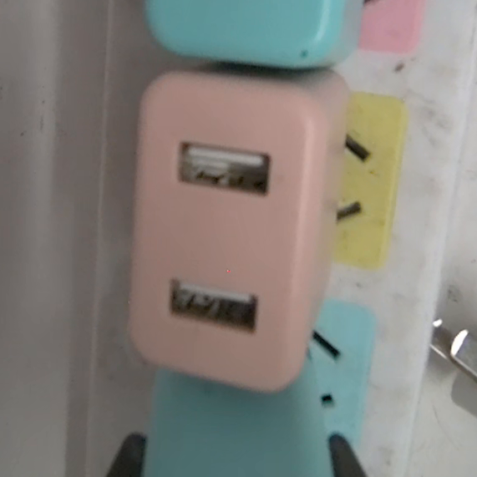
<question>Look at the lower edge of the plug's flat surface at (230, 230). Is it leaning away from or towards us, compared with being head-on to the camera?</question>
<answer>away</answer>
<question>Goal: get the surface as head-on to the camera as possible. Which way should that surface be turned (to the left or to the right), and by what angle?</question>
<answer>turn it 15° right</answer>
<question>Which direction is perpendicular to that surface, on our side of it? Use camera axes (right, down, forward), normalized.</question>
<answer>(-0.23, 0.29, -0.93)</answer>
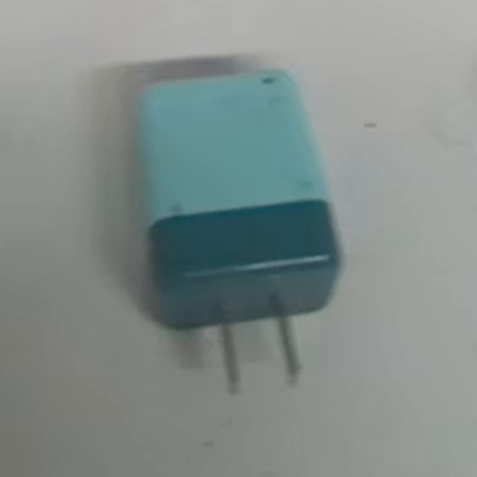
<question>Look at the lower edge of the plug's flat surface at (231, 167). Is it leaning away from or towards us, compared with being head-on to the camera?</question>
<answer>towards</answer>
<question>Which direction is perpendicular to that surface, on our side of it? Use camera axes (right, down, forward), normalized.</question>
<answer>(0.06, -0.41, -0.91)</answer>
